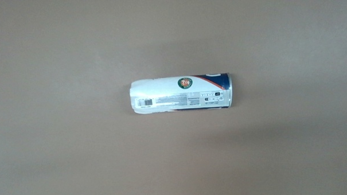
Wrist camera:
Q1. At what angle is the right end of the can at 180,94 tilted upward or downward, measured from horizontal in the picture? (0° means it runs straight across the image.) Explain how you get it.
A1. Ends: right 232,90; left 130,99
Result: 5° upward

